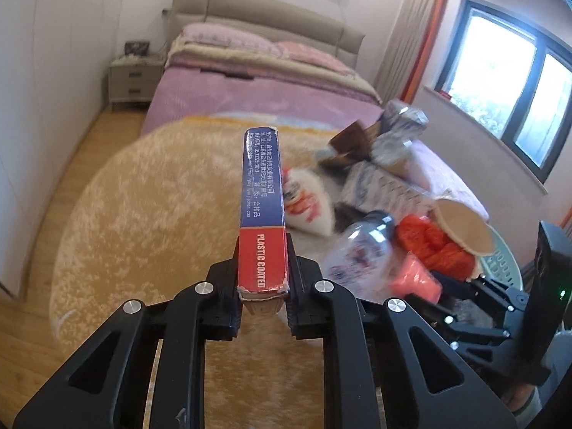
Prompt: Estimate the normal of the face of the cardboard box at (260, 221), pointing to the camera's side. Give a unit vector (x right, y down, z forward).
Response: [-0.03, -0.43, -0.90]

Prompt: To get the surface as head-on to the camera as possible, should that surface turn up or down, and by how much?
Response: Turn it 24 degrees down.

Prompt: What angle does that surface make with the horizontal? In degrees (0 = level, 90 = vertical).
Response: 26 degrees.

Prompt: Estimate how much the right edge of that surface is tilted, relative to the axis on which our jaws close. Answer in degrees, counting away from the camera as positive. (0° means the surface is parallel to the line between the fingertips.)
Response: -7

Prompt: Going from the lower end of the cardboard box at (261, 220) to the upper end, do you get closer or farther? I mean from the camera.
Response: Farther.

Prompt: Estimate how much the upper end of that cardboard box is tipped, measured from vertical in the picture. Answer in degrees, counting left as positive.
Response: 1

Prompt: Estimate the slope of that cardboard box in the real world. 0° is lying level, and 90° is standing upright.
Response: 14 degrees.

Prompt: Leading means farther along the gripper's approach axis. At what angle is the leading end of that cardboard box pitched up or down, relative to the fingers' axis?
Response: 42 degrees up.

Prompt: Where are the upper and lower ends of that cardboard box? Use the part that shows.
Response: (260, 126) and (263, 313)

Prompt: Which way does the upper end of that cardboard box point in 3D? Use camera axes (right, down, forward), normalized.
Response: [-0.06, -0.90, 0.43]

